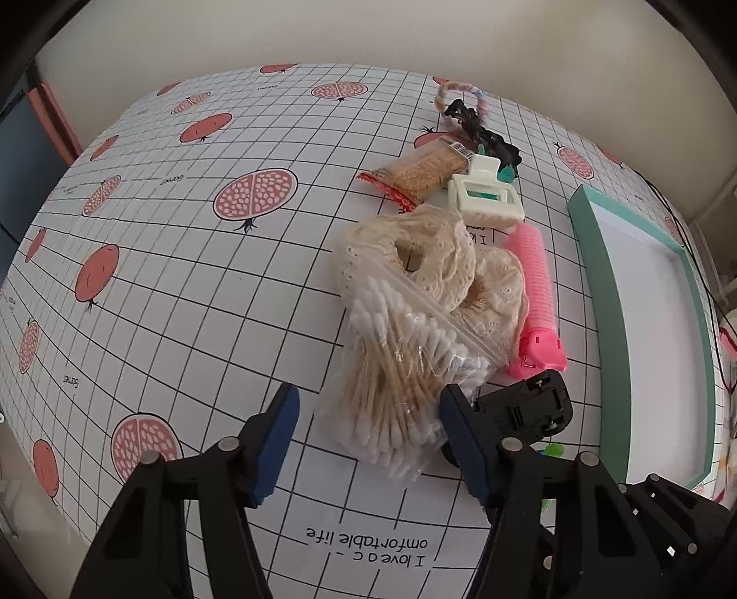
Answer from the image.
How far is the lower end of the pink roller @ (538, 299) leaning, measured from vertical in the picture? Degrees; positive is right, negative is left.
6
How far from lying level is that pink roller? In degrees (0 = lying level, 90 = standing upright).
3 degrees
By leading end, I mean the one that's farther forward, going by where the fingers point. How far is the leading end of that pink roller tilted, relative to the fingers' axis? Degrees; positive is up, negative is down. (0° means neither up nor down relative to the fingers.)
50
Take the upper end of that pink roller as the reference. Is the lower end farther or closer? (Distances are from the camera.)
closer
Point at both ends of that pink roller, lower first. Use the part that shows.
(542, 378) and (525, 222)
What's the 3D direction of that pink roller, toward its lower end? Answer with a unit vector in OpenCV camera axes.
(-0.18, 0.87, -0.46)
